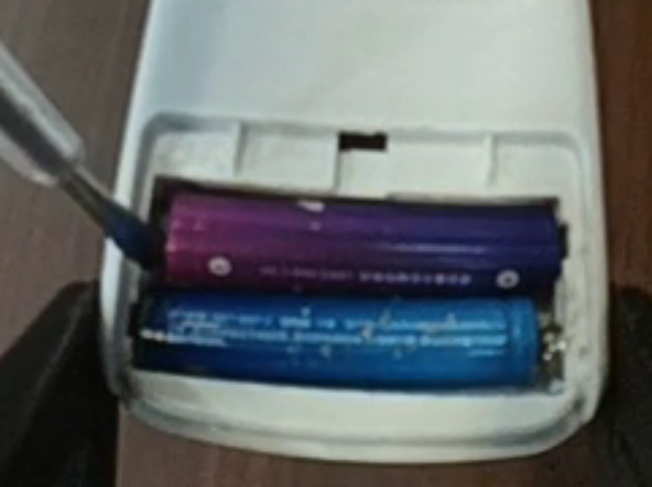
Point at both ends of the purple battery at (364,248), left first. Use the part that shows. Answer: (165,234) and (564,250)
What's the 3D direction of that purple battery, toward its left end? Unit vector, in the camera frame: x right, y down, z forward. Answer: (-1.00, -0.05, 0.05)
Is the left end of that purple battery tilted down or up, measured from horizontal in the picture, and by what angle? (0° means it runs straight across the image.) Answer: 2° up
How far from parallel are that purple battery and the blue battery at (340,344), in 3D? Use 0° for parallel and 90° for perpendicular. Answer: 2°
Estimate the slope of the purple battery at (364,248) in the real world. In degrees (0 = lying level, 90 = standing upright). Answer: 44°
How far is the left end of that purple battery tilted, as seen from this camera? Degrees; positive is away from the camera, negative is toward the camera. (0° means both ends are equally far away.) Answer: 1
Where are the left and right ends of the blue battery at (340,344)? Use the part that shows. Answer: (138,332) and (542,341)
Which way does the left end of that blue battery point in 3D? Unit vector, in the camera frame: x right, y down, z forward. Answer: (-1.00, -0.02, 0.04)
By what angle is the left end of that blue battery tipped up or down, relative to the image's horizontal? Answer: 1° up
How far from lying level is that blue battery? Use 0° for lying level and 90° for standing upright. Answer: 44°
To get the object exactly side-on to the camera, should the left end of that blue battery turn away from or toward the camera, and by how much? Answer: turn it 1° toward the camera
